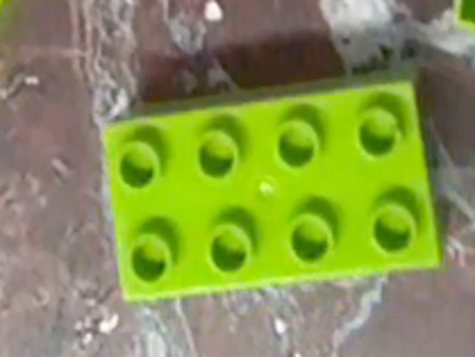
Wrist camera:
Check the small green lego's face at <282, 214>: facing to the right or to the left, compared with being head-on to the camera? Left
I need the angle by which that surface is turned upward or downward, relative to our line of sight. 13 deg down
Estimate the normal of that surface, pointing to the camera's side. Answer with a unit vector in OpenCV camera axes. x=-0.19, y=0.20, z=-0.96
